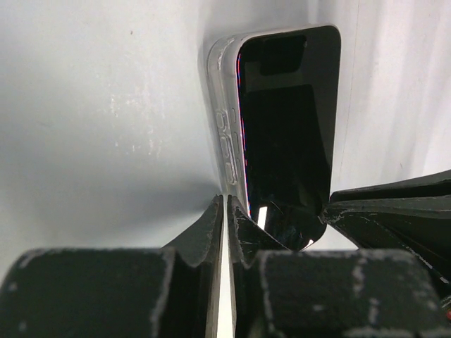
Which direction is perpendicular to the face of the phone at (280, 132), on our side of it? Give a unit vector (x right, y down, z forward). x=0.59, y=0.26, z=-0.76
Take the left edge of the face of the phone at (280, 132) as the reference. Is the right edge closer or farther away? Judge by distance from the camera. Farther away.
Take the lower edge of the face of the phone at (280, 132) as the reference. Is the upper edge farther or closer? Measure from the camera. Closer.
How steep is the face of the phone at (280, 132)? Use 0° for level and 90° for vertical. 2°.
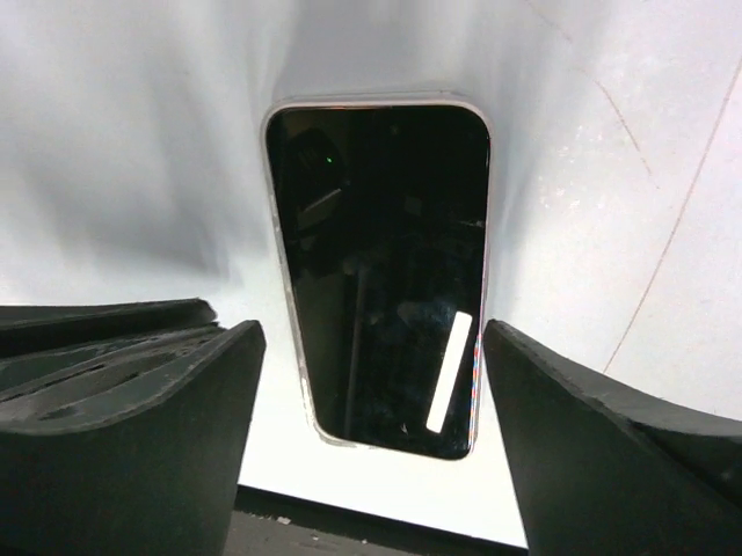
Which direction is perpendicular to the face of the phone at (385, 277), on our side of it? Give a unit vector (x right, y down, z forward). x=-0.18, y=0.43, z=-0.88
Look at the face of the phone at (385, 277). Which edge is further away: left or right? Left.
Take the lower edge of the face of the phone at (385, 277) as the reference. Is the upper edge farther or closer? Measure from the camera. Closer.
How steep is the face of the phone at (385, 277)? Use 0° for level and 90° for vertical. 1°.
